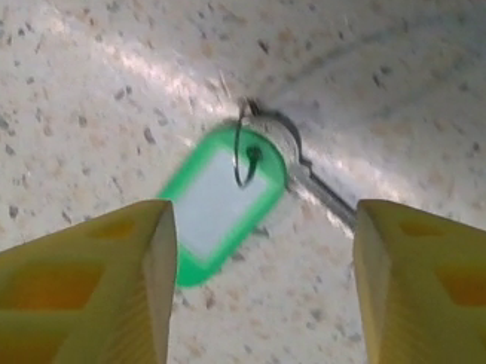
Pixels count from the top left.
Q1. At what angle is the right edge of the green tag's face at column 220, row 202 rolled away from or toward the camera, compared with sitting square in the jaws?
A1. toward the camera by 13 degrees

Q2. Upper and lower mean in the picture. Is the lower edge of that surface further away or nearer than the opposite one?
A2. further away

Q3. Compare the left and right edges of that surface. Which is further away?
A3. the left edge

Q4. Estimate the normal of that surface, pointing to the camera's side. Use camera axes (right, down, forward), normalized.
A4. [-0.25, 0.47, -0.84]

